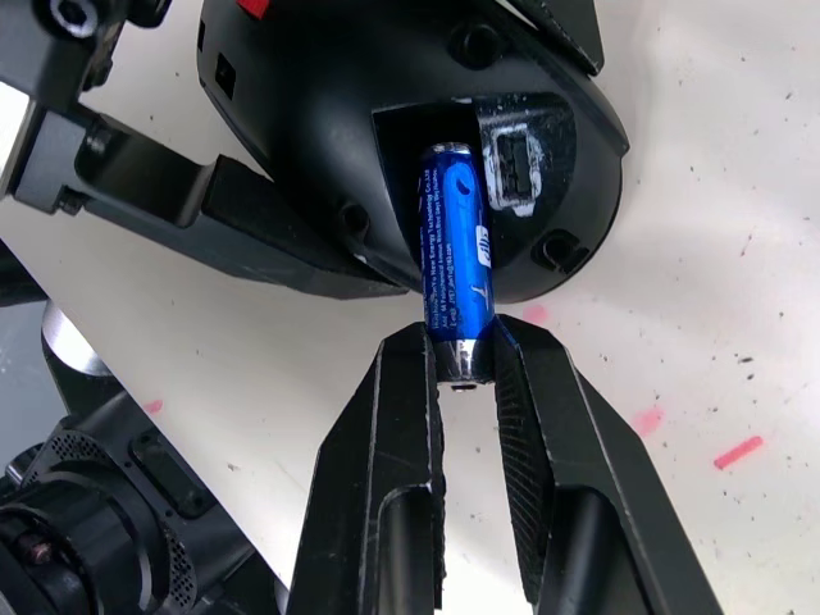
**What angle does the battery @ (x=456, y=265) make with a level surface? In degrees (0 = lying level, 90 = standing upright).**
19°

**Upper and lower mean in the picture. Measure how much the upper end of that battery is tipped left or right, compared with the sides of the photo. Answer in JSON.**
{"direction": "left", "degrees": 4}

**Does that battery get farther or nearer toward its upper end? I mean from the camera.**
farther

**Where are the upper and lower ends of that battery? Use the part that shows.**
(x=448, y=143) and (x=463, y=383)

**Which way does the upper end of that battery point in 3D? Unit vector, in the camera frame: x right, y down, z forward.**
(-0.05, -0.99, 0.14)

